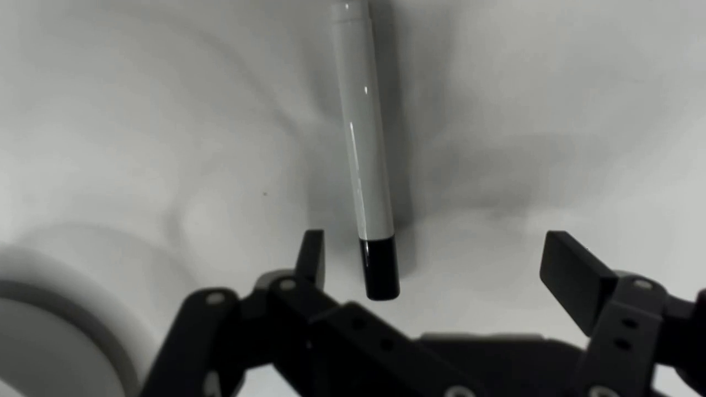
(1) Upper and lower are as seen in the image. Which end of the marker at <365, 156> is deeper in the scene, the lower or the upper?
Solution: Lower.
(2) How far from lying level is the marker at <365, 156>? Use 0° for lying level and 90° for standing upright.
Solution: 8 degrees.
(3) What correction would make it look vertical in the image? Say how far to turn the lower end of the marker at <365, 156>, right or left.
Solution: Turn it 7 degrees left.
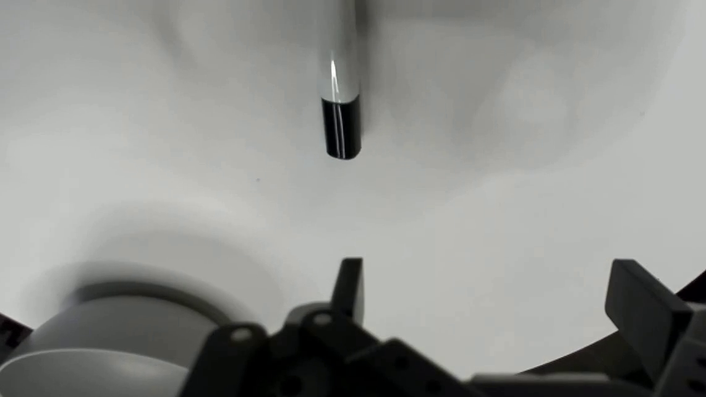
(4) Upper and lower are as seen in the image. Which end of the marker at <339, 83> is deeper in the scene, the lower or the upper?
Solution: Lower.
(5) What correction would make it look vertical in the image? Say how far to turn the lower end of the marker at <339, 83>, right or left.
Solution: Turn it 4 degrees left.
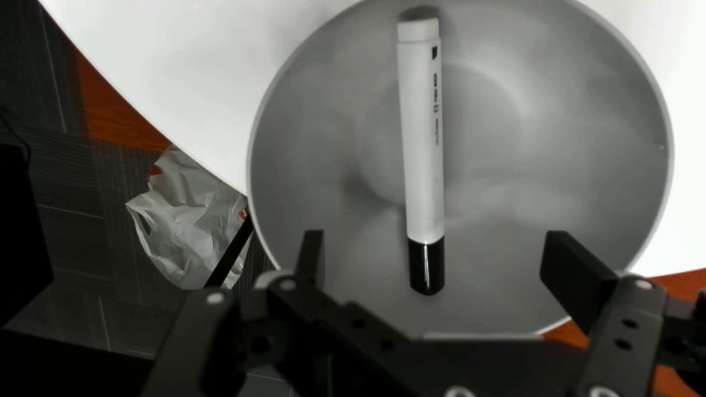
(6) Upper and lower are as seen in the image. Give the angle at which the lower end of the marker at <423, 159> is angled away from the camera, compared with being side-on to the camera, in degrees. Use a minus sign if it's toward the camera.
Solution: 22
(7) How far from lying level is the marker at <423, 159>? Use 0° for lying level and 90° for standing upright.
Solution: 5 degrees.
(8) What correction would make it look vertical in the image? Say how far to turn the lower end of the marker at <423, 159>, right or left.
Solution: Turn it 2 degrees left.
